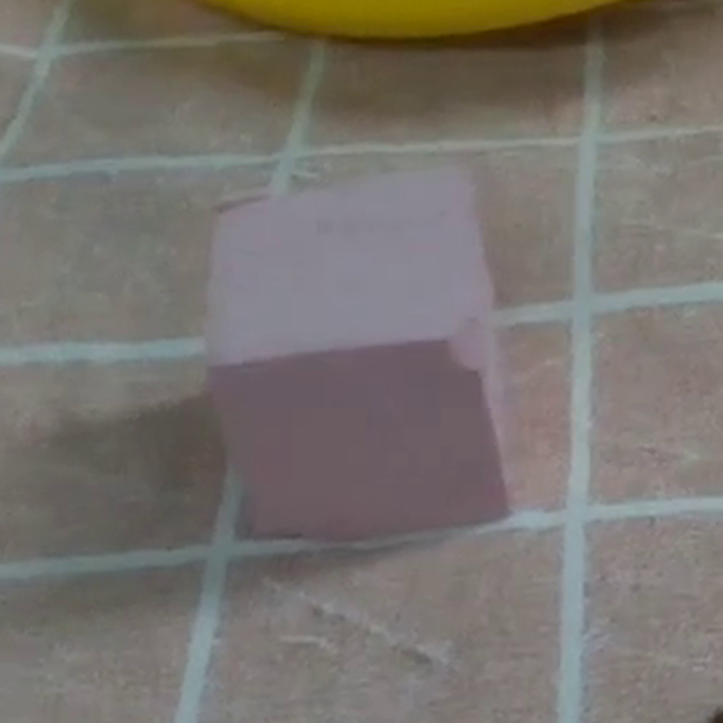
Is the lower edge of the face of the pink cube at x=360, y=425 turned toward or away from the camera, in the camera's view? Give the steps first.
Normal (right, down, forward): x=-0.03, y=0.68, z=-0.73
Result: Away from the camera

